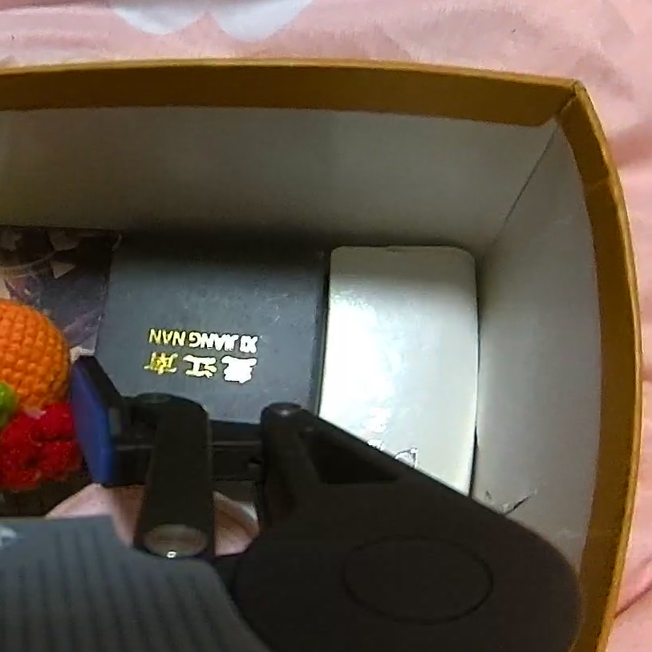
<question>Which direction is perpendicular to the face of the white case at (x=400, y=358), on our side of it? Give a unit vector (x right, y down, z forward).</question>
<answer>[0.16, -0.27, -0.95]</answer>
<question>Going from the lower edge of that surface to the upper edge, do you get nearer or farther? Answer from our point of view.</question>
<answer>farther</answer>
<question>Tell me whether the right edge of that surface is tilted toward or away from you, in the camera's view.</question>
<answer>away from me</answer>
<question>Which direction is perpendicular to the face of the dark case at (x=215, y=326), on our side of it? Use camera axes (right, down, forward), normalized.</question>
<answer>[0.11, -0.30, -0.95]</answer>
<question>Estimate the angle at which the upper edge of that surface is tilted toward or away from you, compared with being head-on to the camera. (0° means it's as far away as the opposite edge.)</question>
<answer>18 degrees away from me</answer>
